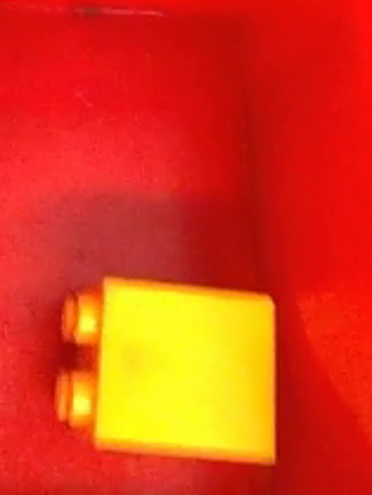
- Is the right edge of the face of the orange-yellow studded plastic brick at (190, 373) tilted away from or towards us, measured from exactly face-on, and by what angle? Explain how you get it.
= Normal (right, down, forward): (0.26, -0.09, -0.96)
Result: Away by 15°.
